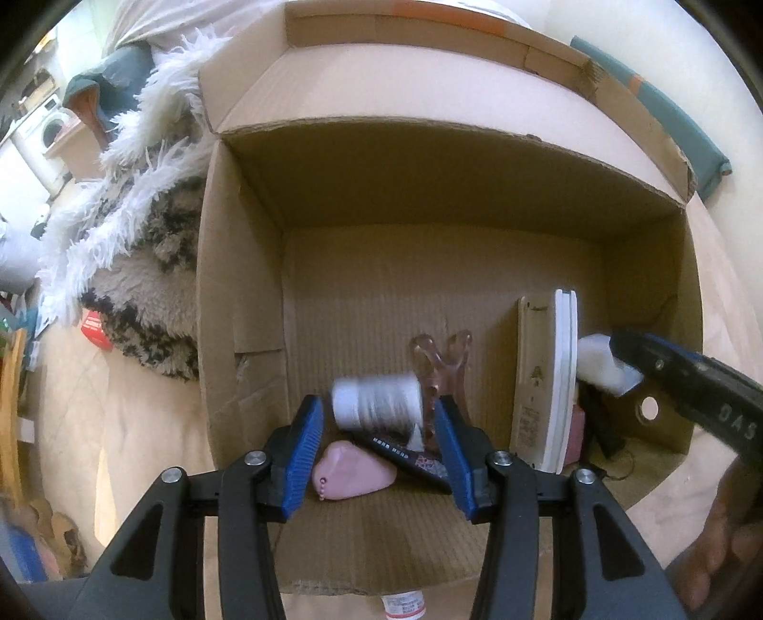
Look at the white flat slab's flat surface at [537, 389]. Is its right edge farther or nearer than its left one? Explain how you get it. Normal (right, down, forward): [-0.99, -0.05, -0.12]
Result: Nearer
